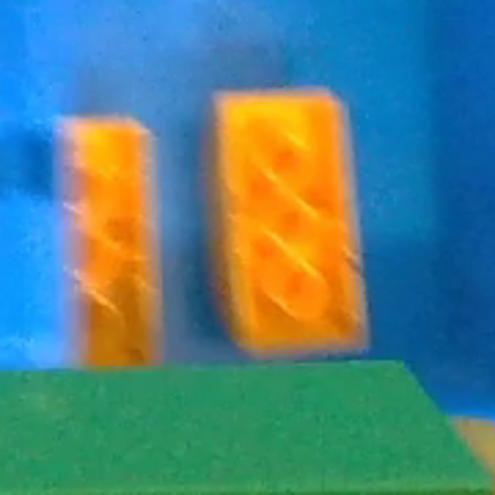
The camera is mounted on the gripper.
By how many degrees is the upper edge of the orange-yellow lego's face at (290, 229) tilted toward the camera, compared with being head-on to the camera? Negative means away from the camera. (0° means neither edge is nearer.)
-1
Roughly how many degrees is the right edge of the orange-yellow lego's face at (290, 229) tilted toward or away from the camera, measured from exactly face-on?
away by 20 deg
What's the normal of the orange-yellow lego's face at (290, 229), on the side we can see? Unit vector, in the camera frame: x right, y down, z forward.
(0.30, -0.01, -0.95)
